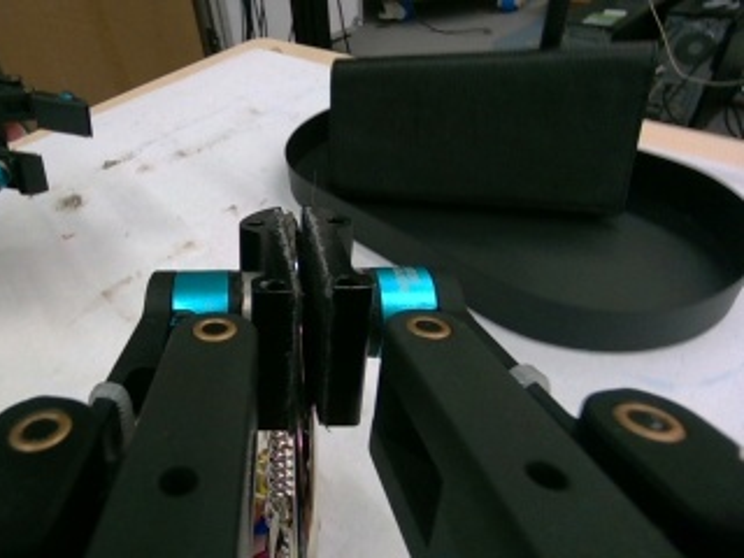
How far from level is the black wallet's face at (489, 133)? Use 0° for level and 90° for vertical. 64 degrees.
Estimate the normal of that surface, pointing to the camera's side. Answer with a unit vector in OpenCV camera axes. [-0.23, 0.26, -0.94]
